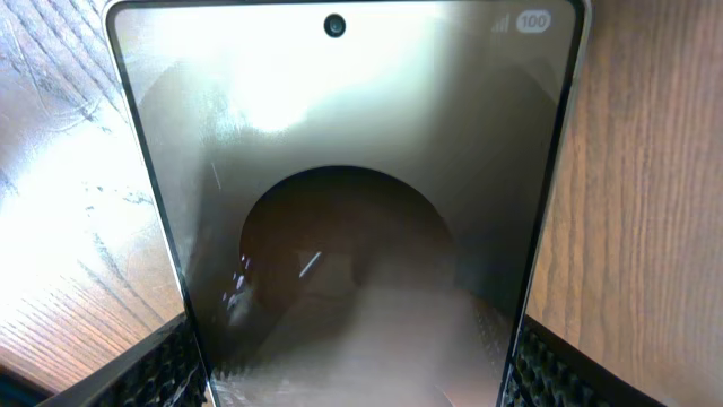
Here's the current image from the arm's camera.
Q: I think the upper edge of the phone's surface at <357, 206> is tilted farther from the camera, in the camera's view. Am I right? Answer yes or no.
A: No
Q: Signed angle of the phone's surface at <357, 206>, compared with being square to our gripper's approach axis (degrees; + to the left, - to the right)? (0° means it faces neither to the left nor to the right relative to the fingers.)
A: 3
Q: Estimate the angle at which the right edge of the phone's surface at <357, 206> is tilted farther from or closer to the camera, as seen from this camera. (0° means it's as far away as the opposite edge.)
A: Closer to the camera by 5 degrees
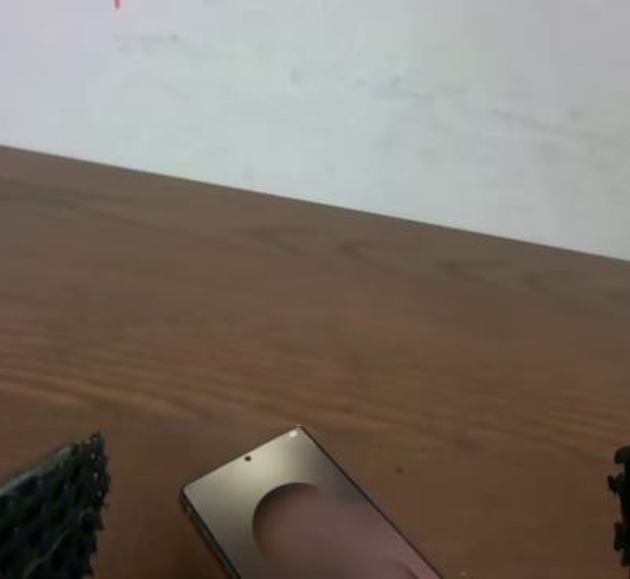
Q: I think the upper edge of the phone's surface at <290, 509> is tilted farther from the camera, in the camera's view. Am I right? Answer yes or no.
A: Yes
